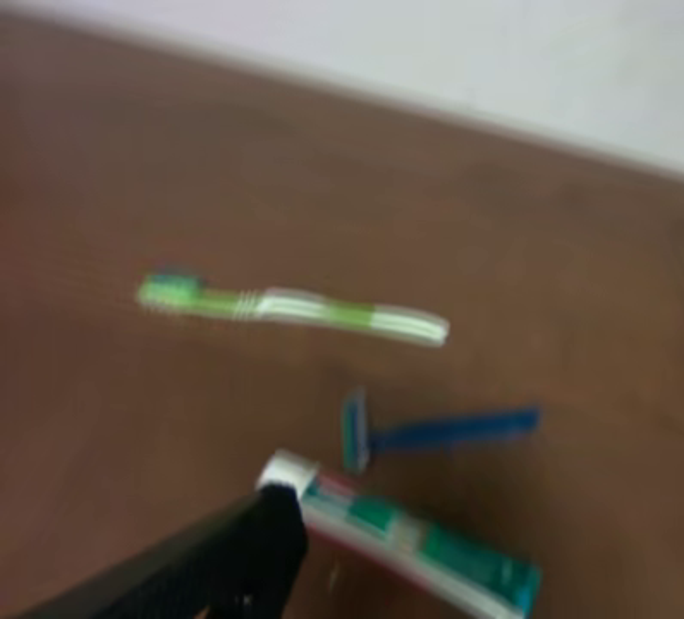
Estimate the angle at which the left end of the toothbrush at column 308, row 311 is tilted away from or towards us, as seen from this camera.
Away from us by 11°.
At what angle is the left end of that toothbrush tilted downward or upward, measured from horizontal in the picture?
Upward by 7°.
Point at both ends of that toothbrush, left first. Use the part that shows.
column 138, row 291 and column 448, row 327
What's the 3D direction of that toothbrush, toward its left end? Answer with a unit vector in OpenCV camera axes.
[-0.98, -0.12, 0.13]
